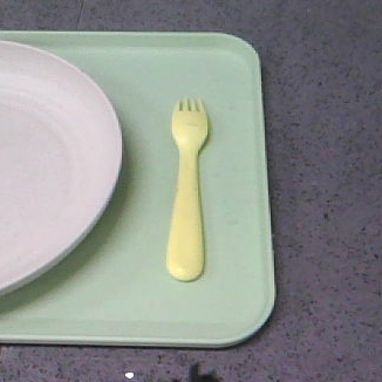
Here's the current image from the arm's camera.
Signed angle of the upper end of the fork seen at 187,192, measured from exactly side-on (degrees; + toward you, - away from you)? -42
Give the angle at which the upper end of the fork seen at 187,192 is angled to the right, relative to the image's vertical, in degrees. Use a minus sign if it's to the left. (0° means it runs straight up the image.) 2
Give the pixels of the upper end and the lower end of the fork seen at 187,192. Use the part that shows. 191,99 and 183,280
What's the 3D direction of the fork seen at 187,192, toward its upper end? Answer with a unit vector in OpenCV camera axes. (0.03, -0.75, 0.66)
